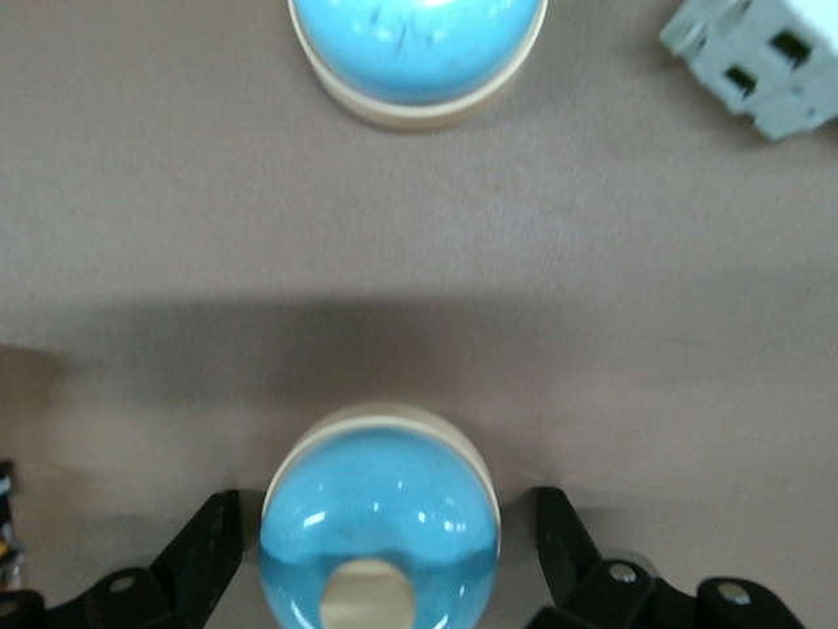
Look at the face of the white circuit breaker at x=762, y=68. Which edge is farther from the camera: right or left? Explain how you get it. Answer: Normal (right, down, forward): x=-0.65, y=0.76, z=0.05
Result: Left
